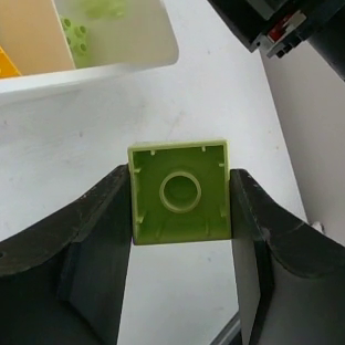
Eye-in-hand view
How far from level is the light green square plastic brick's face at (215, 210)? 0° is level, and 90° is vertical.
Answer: 58 degrees
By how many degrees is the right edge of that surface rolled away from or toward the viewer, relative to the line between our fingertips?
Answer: 1 degree away
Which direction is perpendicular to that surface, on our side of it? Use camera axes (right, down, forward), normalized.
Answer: x=-0.07, y=0.04, z=-1.00
